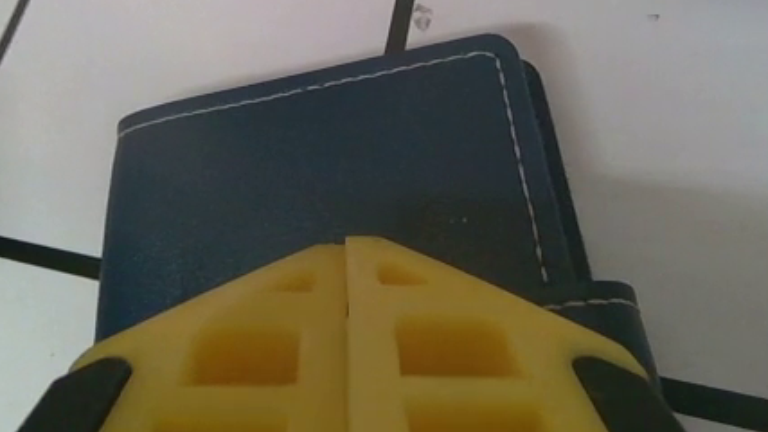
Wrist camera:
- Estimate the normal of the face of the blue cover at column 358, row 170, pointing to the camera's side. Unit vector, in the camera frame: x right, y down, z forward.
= (-0.31, -0.26, -0.92)
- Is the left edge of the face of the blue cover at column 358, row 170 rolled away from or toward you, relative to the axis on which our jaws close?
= Away from me.
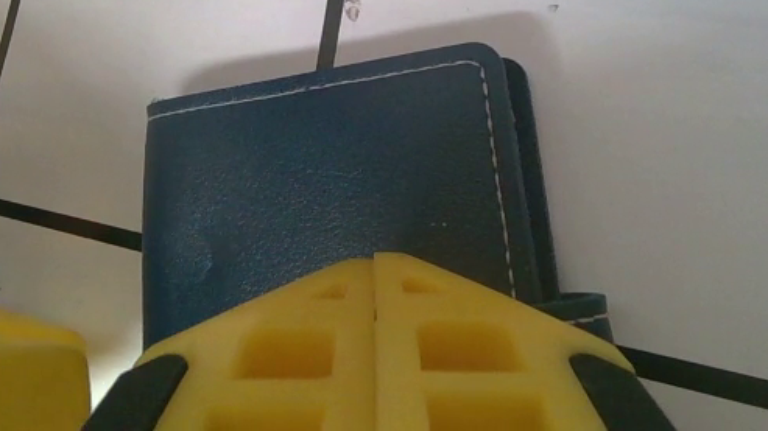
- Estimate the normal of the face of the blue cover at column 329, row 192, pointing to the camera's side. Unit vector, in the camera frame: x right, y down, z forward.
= (-0.36, 0.01, -0.93)
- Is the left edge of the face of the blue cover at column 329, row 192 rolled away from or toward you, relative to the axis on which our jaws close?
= Away from me.
